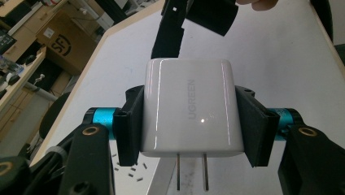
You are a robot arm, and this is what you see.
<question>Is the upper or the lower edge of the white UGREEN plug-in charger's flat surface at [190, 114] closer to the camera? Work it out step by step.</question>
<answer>Normal (right, down, forward): x=0.00, y=-0.30, z=-0.95
Result: the lower edge</answer>
